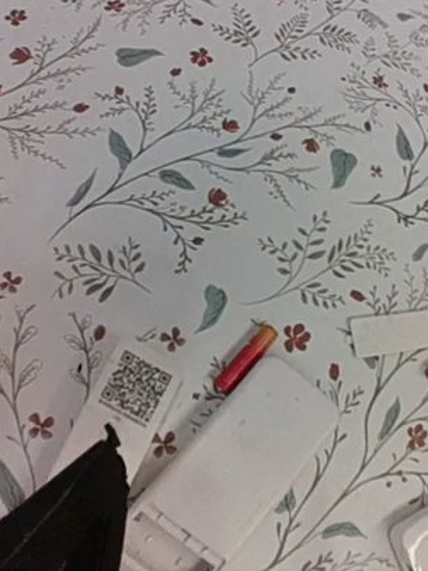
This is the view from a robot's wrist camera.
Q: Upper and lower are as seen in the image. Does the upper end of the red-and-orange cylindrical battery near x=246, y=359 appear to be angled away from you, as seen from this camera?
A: Yes
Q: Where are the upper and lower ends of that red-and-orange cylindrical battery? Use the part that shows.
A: x=273, y=328 and x=218, y=390
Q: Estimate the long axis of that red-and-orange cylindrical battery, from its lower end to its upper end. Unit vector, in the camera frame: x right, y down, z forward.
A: x=0.68, y=-0.68, z=0.29
